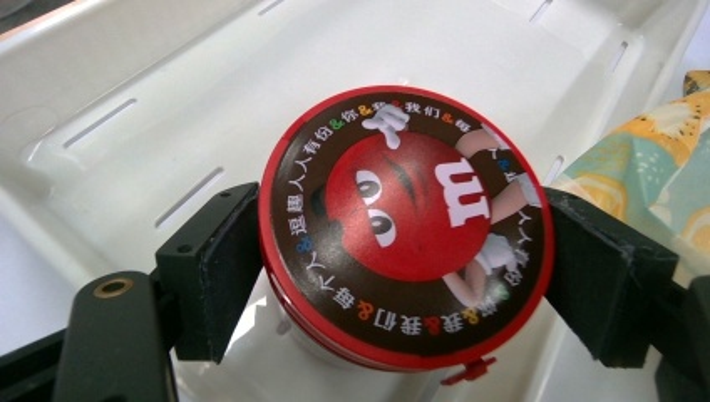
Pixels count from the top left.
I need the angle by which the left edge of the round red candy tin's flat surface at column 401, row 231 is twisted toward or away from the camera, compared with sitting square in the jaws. 7° toward
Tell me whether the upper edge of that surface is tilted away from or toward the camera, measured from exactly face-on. away
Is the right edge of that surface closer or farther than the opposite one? farther
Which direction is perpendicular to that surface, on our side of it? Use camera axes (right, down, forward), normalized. [0.13, -0.38, -0.92]
